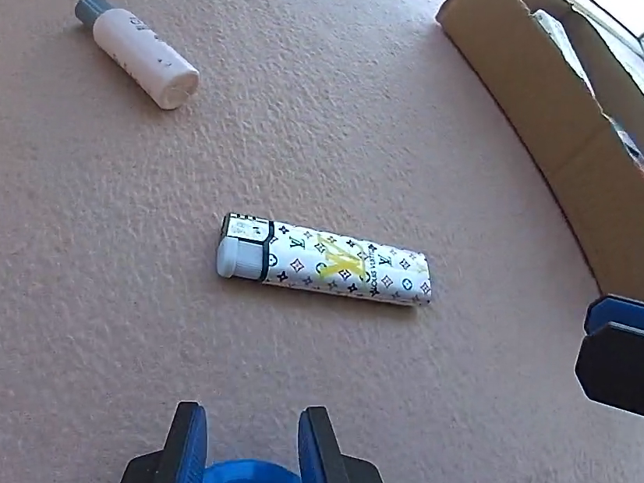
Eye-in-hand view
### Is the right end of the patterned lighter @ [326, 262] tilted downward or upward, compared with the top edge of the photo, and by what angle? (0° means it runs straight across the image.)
12° down.

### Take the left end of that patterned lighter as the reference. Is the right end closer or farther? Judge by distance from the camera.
Farther.

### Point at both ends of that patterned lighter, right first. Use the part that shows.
[433, 285] and [219, 241]

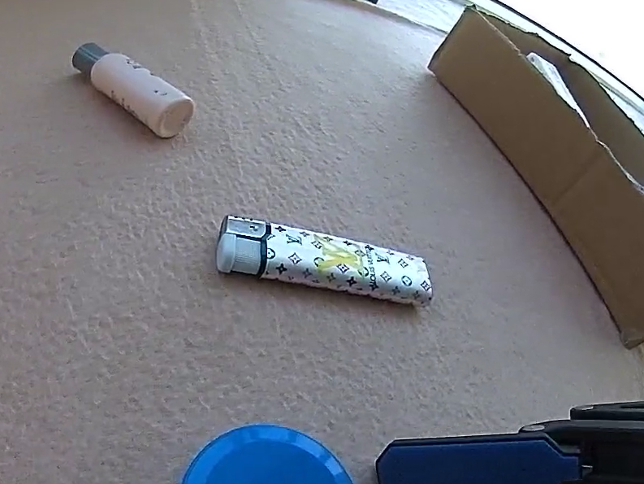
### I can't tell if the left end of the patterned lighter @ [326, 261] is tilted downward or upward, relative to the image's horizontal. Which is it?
Up.

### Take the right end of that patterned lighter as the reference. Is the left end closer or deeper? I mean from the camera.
Closer.

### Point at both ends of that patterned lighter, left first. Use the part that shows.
[217, 242] and [434, 284]

